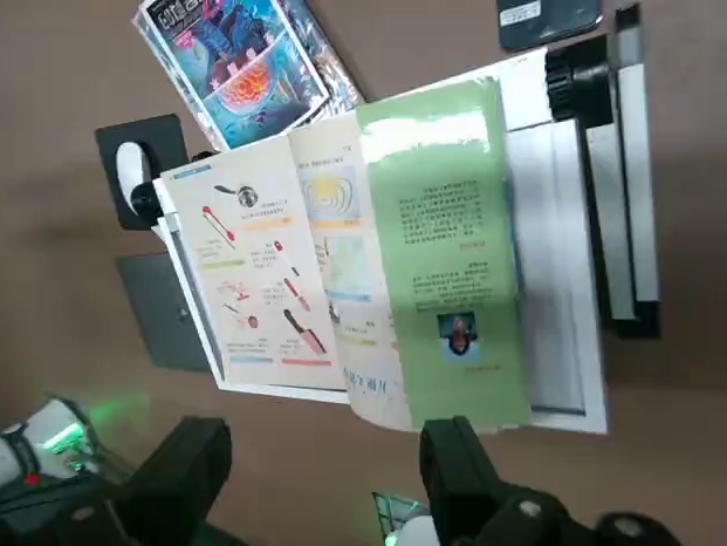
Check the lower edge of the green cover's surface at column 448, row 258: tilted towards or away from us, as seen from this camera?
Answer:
Away.
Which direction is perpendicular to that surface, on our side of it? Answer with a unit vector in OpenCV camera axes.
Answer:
(-0.23, 0.24, -0.94)
